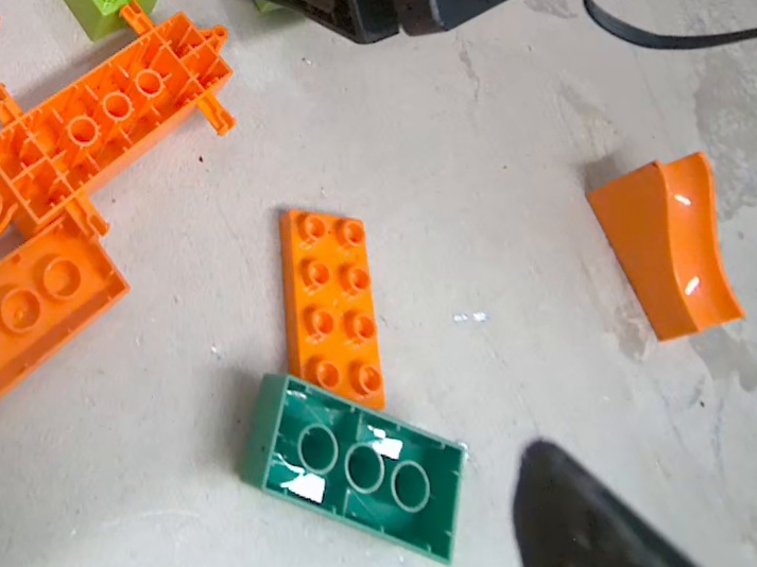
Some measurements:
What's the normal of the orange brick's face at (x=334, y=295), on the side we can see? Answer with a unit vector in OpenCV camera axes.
[0.50, -0.28, -0.82]
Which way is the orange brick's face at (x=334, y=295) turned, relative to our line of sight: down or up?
Up.
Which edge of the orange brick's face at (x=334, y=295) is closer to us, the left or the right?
The left edge.
